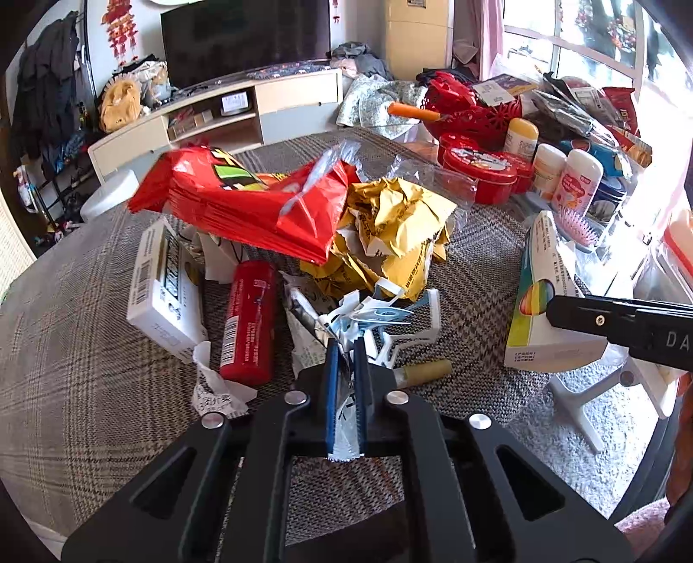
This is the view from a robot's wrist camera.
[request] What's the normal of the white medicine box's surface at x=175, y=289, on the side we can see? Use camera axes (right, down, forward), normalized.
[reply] (0.90, -0.42, 0.11)
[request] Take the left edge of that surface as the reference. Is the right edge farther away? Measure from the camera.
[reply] Yep.
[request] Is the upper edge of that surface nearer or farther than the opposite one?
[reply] Farther.
